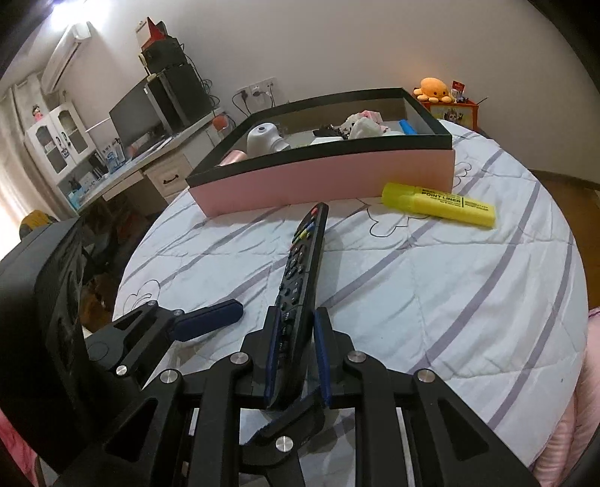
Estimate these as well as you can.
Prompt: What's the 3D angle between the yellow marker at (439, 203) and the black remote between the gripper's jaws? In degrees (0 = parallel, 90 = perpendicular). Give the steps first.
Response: Ends: left (382, 192); right (495, 218)
Axis, right to left (right, down, forward): [-0.82, -0.21, 0.53]
Other ends: upper (312, 201); lower (282, 409)
Other axis, lower to upper: [0.12, -0.70, 0.71]
Result: 65°.

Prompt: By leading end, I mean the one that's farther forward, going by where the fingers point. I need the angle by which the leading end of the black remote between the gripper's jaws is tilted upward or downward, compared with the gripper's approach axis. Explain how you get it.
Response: Ends: upper (312, 201); lower (282, 409)
Axis, lower to upper (right, down, forward): [0.12, -0.70, 0.71]
Fingers: [-0.02, -0.20, 0.98]
Result: 33° up.

